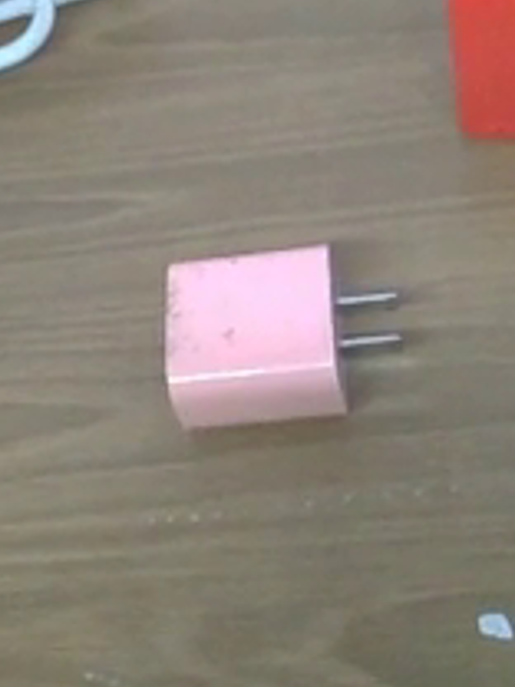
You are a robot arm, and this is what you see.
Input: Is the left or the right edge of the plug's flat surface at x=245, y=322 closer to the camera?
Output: the right edge
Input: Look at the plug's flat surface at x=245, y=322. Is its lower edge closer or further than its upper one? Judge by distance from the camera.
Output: closer
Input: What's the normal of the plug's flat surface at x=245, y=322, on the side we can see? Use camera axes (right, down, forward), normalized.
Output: x=-0.18, y=-0.49, z=-0.85
